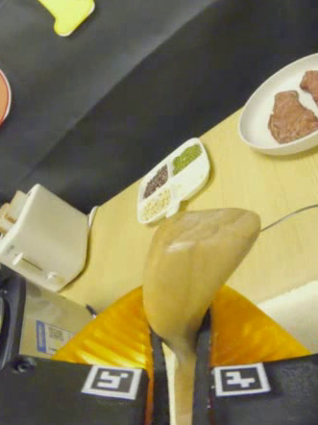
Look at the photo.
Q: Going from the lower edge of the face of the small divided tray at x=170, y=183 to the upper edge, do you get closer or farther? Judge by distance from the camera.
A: farther
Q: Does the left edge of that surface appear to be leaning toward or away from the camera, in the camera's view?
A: away
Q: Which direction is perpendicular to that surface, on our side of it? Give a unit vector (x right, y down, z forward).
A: (-0.70, -0.51, -0.49)
